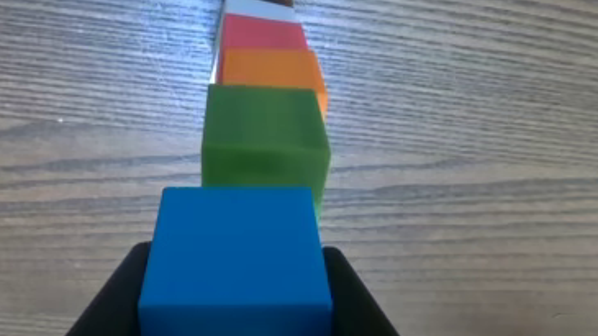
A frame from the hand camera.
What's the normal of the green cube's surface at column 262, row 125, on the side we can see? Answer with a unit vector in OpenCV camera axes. [0.10, -0.78, -0.61]
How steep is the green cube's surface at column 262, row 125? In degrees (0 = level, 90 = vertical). 87°
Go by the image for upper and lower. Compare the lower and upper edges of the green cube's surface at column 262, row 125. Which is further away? The upper edge
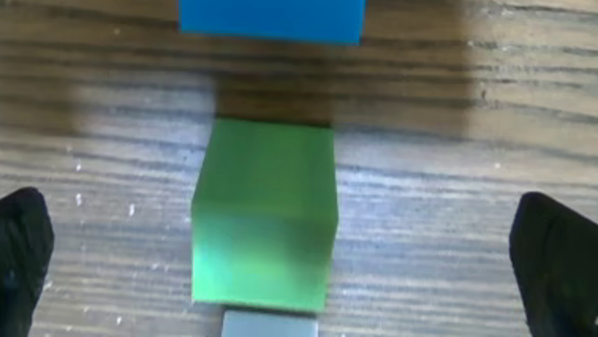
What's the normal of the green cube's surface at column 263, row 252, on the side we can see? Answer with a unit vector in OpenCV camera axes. [-0.02, 0.59, -0.80]
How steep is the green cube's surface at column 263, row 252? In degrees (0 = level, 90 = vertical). 1°
